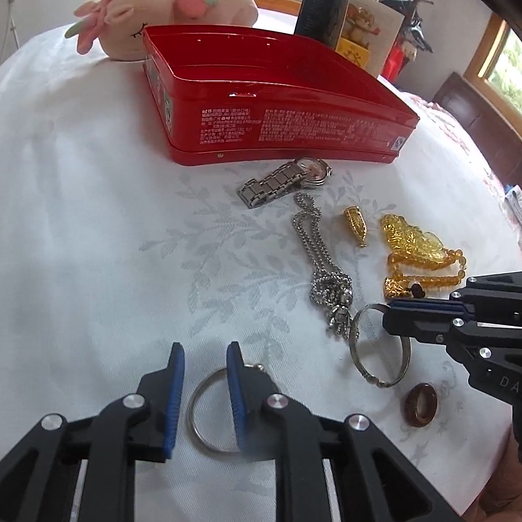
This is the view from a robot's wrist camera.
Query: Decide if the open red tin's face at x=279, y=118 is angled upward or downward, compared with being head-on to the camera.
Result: Down.
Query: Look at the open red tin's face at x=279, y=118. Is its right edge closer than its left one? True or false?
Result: False.
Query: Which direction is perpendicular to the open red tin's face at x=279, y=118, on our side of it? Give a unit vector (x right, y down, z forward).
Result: [0.35, 0.84, -0.41]
